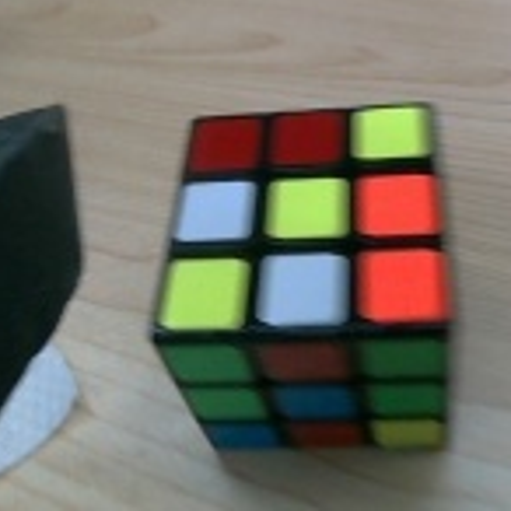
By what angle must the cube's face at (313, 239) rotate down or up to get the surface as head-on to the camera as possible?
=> turn it 33 degrees down
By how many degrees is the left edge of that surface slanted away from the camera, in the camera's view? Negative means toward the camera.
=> 8
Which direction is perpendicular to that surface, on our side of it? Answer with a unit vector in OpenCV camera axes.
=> [-0.18, -0.53, -0.83]
